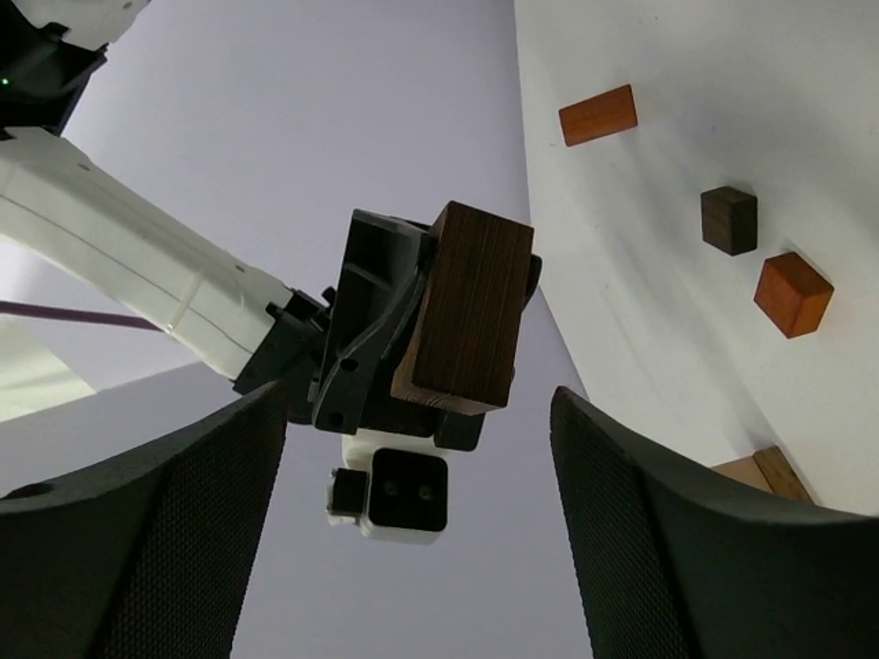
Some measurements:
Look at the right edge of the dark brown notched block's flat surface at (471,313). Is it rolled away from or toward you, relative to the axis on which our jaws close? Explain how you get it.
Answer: Normal (right, down, forward): [0.22, -0.19, -0.96]
Line between the fingertips: [1.00, 0.01, 0.00]
Result: Away from me
